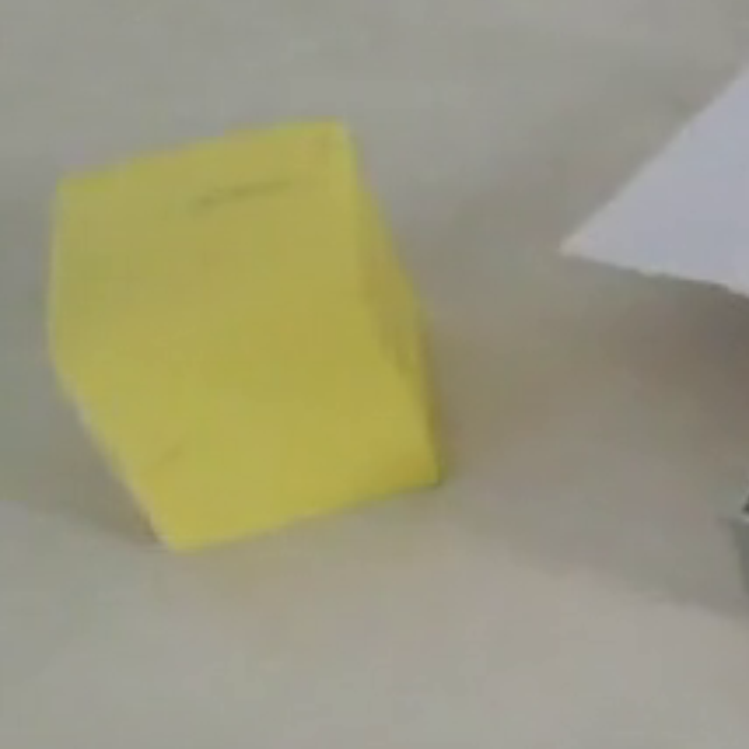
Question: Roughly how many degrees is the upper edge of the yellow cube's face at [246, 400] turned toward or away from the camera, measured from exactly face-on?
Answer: 42 degrees toward the camera

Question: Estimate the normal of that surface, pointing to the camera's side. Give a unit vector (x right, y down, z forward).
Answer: x=0.15, y=0.66, z=-0.74

